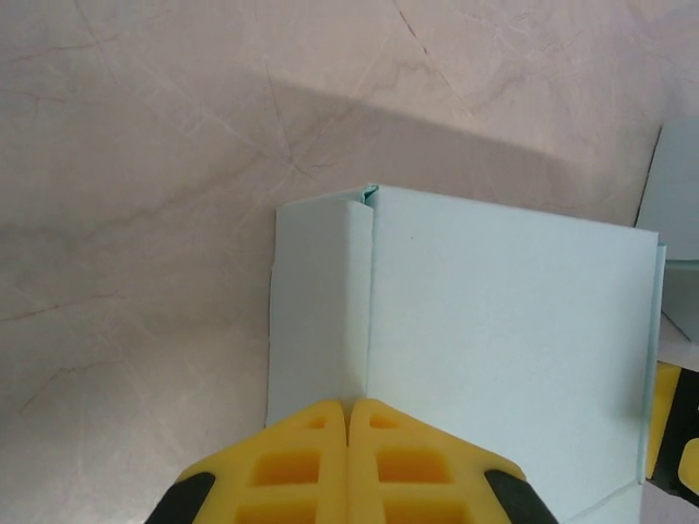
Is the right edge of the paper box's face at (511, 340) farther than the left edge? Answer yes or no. Yes.
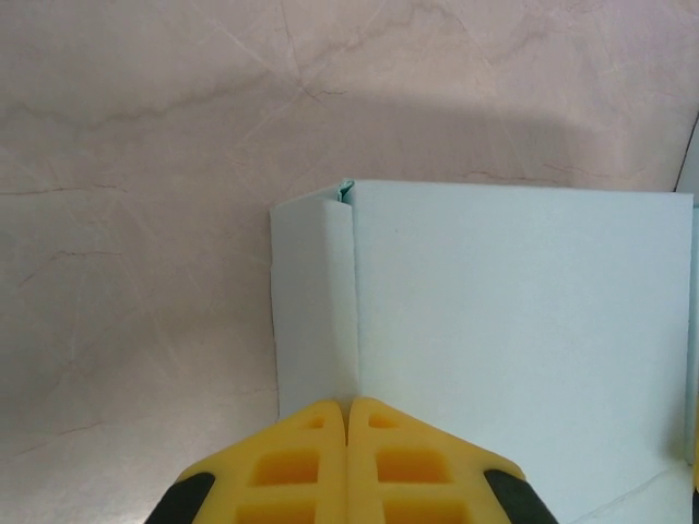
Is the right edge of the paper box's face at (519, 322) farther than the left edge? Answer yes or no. Yes.
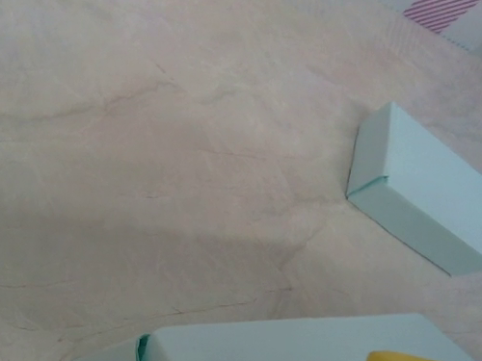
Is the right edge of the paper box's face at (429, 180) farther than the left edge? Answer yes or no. Yes.
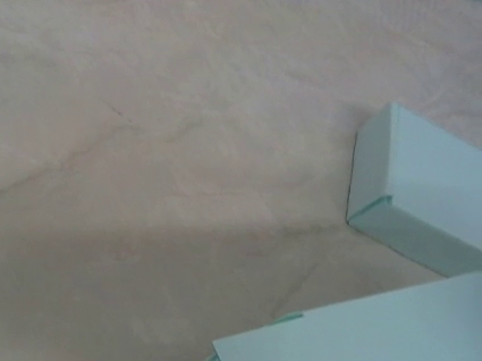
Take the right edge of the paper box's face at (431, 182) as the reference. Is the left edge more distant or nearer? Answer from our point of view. Nearer.
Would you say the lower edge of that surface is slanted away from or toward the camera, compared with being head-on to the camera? Toward.
